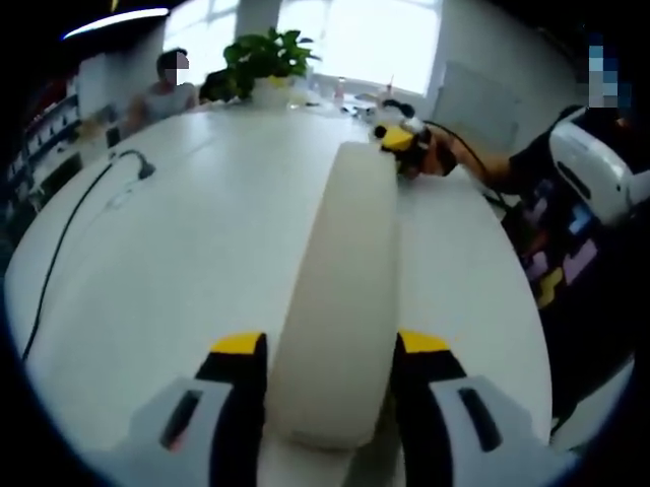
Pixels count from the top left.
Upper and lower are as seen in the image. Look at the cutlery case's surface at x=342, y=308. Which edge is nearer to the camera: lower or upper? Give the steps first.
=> Normal (right, down, forward): [-0.01, -0.61, -0.80]
Result: lower
